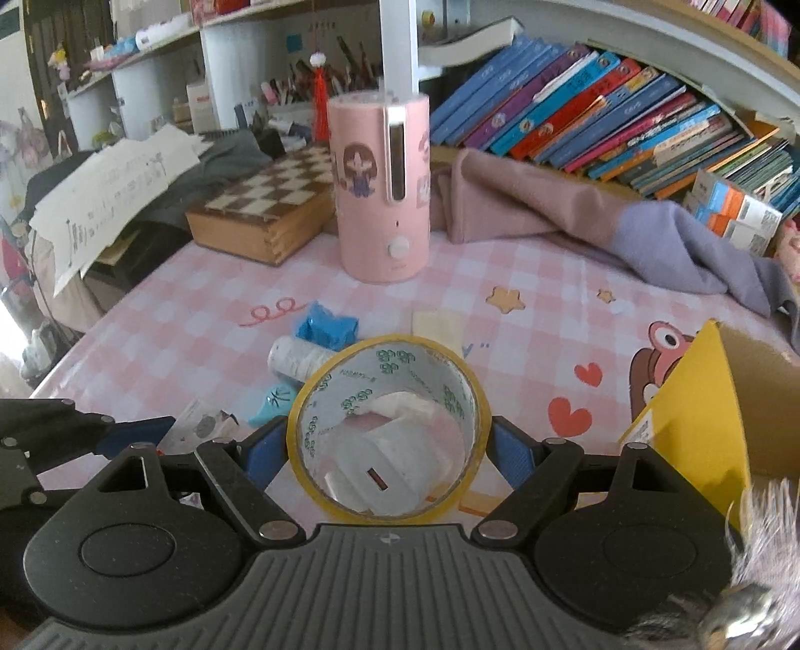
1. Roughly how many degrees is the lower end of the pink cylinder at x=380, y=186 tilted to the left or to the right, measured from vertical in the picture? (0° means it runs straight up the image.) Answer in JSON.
{"direction": "right", "degrees": 2}
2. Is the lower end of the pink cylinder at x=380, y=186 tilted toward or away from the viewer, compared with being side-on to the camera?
away
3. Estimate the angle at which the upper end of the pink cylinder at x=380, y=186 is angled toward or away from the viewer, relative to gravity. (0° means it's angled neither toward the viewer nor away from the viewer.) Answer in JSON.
{"direction": "none", "degrees": 0}
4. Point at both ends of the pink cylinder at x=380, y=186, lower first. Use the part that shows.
x=384, y=282 and x=377, y=90
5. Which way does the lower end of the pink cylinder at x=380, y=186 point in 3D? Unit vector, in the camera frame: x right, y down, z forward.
[0.00, 0.72, 0.70]
